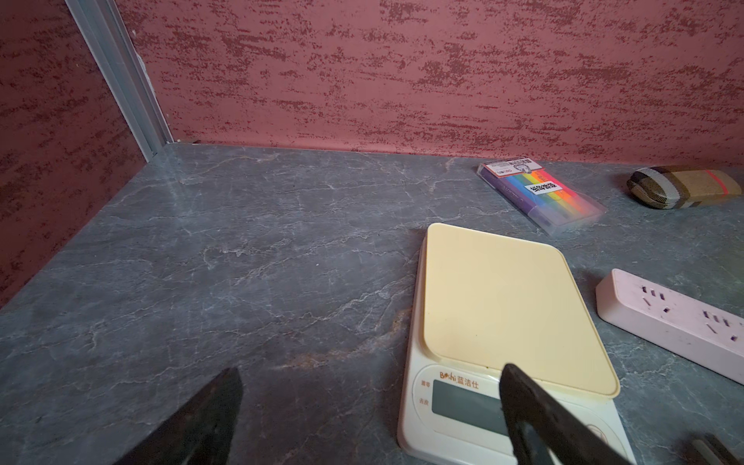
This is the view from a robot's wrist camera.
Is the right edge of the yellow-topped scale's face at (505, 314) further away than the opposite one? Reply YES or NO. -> YES
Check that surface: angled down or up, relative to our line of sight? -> up
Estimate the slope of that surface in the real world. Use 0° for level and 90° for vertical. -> 2°
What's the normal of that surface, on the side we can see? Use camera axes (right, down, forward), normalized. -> x=0.11, y=-0.70, z=-0.70
